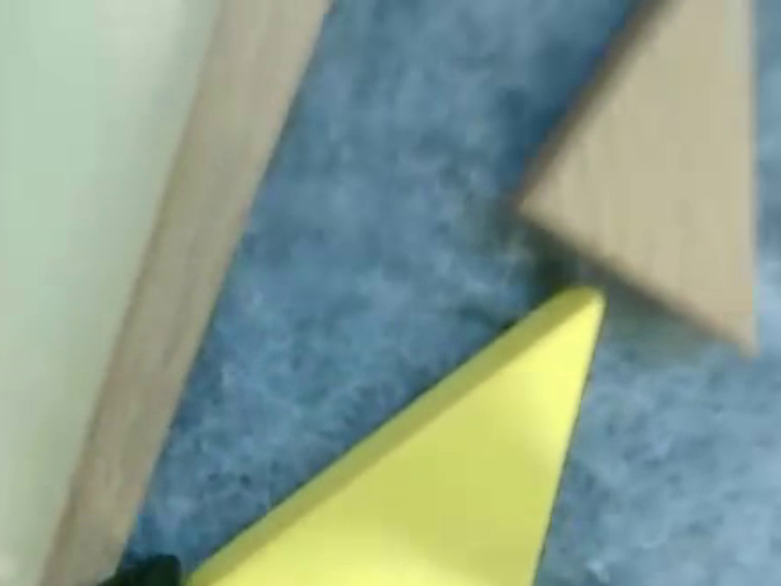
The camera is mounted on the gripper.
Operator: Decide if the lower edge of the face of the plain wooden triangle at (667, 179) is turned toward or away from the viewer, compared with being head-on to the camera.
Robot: away
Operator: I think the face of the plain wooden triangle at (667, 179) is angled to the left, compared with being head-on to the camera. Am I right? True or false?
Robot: false
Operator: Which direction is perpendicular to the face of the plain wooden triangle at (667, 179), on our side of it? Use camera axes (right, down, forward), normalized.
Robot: [0.15, 0.28, -0.95]
